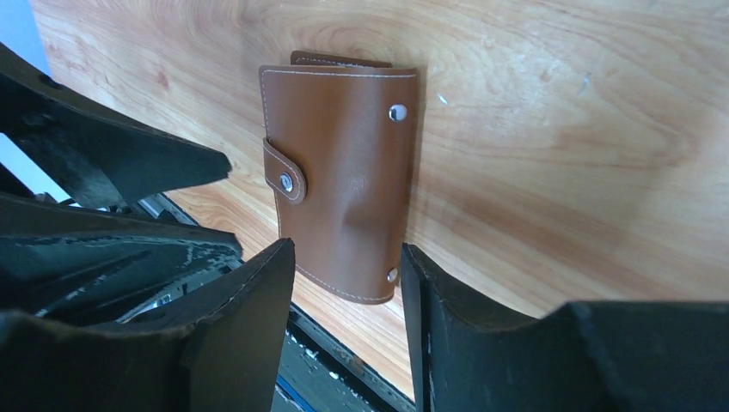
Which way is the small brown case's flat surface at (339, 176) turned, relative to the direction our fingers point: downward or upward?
upward
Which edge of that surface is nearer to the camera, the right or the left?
the right edge
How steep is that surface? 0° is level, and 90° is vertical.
6°
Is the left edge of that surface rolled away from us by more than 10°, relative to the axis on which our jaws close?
yes
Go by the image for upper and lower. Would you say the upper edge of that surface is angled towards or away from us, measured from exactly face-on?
towards us
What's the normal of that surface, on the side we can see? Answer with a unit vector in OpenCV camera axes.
[-0.56, 0.32, -0.76]
